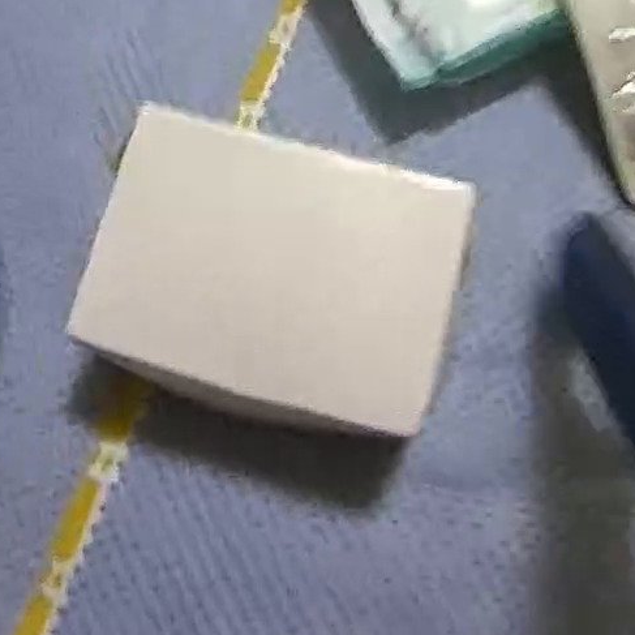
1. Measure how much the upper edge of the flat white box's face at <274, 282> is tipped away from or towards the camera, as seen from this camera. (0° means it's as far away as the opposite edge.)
away by 11 degrees
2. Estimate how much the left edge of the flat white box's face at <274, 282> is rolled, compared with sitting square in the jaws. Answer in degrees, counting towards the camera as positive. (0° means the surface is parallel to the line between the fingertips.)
-3
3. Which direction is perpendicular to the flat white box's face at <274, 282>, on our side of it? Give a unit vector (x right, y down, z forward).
[-0.01, -0.15, -0.99]
